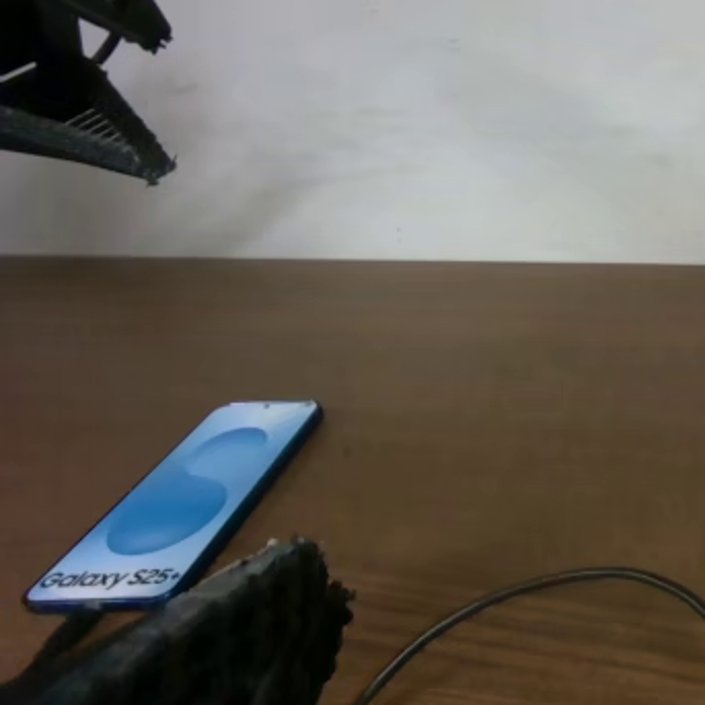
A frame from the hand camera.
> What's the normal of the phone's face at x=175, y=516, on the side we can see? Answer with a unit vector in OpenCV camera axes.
(-0.26, -0.86, -0.44)
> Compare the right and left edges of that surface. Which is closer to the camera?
Right.
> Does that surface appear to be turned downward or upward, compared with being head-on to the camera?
Up.
